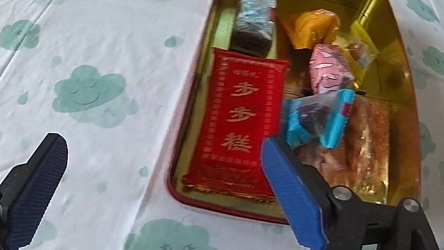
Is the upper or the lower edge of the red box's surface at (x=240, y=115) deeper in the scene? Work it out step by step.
Normal (right, down, forward): (0.07, -0.38, -0.92)
Result: Upper
